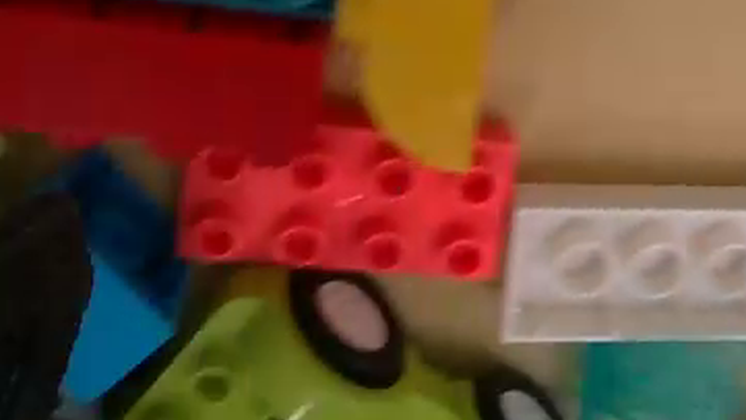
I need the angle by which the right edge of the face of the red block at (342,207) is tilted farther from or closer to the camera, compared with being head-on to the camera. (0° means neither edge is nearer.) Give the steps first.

Normal (right, down, forward): x=-0.01, y=0.48, z=-0.88
Result: Closer by 3°

